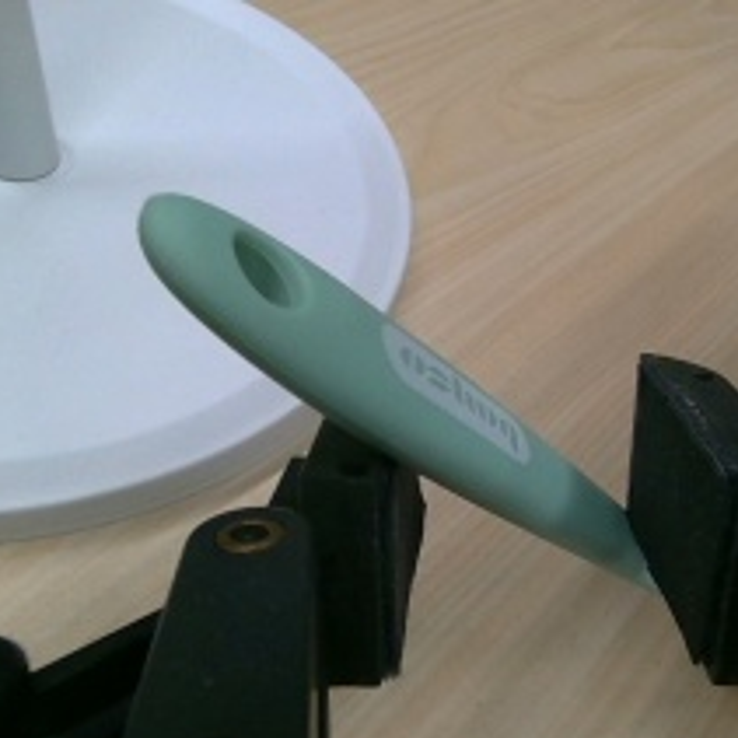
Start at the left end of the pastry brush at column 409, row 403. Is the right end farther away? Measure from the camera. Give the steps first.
Ends: right column 666, row 577; left column 135, row 217
Axis, left to right (right, down, forward): (0.75, 0.51, 0.42)
Result: Yes.
